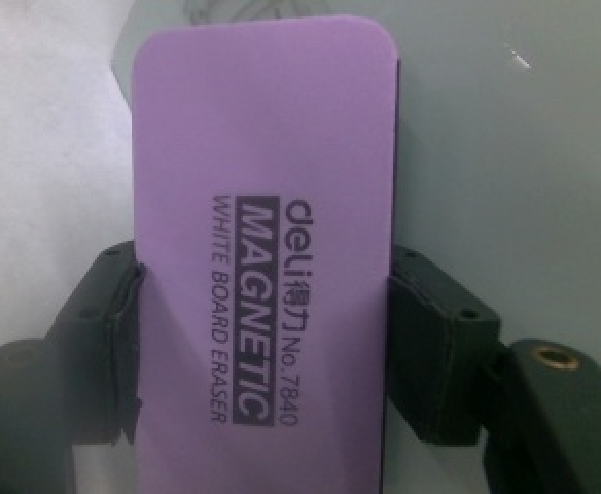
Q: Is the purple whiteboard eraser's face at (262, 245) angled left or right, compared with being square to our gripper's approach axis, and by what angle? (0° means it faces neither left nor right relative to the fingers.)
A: 6° left
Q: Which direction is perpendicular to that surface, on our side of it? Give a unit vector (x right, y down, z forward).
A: (0.08, 0.14, -0.99)
